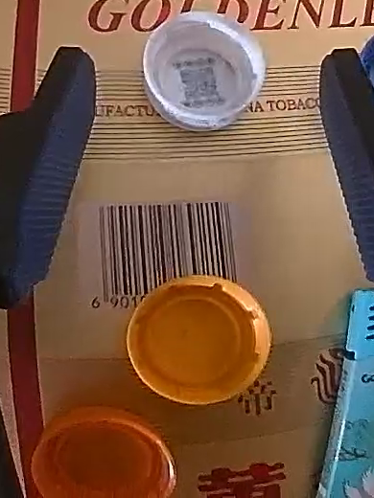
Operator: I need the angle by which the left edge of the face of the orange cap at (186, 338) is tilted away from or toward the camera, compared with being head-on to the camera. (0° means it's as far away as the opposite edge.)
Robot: Toward by 17°
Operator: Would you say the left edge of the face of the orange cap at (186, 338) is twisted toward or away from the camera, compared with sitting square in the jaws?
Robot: Toward
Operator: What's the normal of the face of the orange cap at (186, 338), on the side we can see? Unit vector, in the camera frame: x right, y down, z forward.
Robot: [0.29, 0.03, -0.96]
